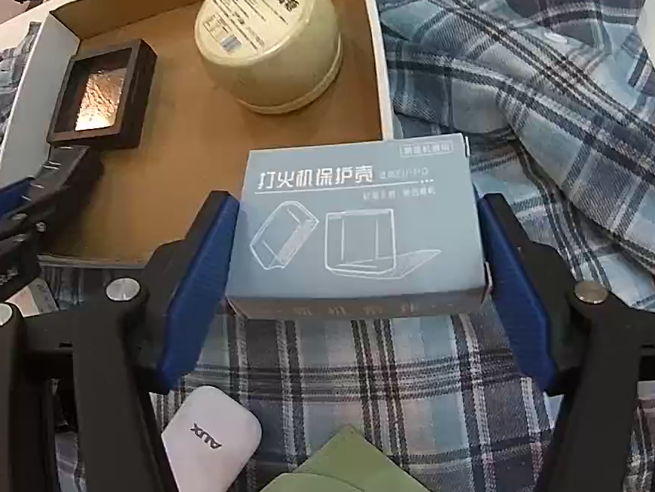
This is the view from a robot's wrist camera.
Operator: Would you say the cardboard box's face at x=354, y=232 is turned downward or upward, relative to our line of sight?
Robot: Upward.
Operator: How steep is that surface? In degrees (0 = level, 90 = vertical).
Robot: 6°.
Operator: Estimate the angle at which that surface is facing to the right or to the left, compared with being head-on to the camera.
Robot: 10° to the left.
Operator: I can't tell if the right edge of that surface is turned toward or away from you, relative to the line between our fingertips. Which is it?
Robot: Toward me.
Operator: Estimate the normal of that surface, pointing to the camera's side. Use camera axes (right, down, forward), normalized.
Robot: [-0.21, -0.33, -0.92]
